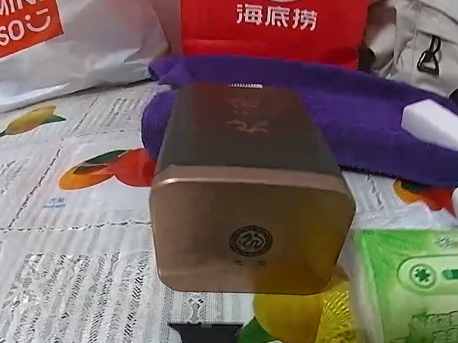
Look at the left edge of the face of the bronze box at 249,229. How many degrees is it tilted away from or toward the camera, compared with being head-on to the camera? 5 degrees toward
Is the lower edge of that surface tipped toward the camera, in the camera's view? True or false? false
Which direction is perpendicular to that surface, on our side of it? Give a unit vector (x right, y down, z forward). [0.03, 0.48, -0.88]
